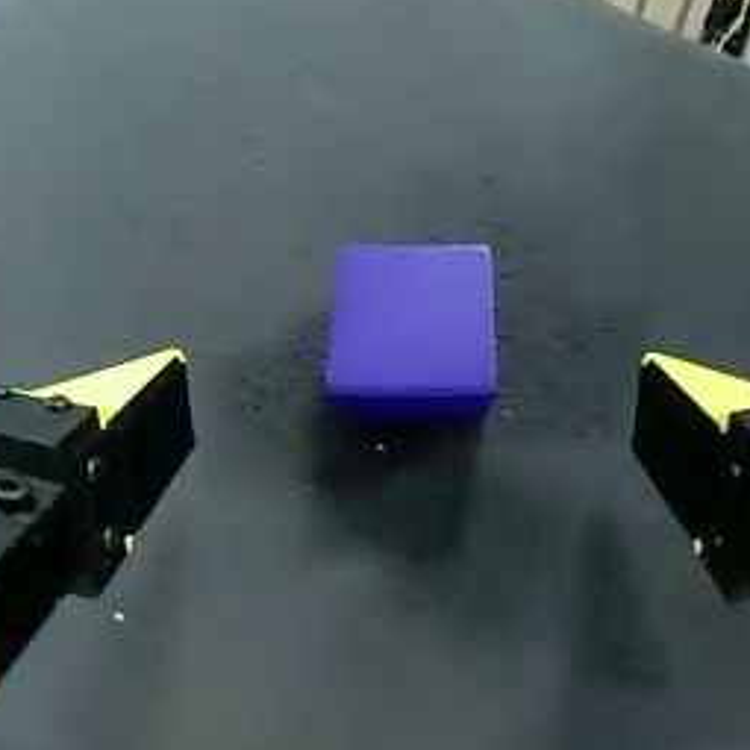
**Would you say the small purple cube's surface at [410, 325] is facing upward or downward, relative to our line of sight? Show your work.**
Normal (right, down, forward): (-0.11, -0.21, -0.97)
Result: upward

